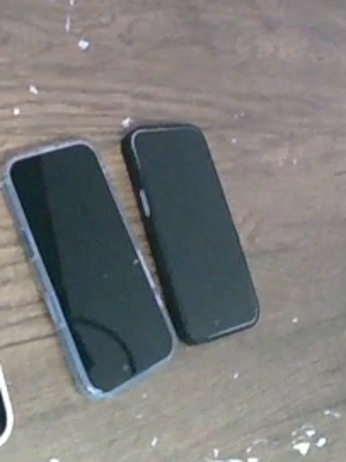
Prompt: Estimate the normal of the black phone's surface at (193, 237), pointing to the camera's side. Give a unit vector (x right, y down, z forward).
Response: [0.63, -0.26, -0.73]

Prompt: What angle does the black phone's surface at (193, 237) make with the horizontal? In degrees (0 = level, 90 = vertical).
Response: 0 degrees

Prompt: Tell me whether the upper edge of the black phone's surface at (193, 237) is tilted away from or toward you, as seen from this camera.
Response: away

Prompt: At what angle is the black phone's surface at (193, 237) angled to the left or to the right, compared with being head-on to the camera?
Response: right by 42 degrees

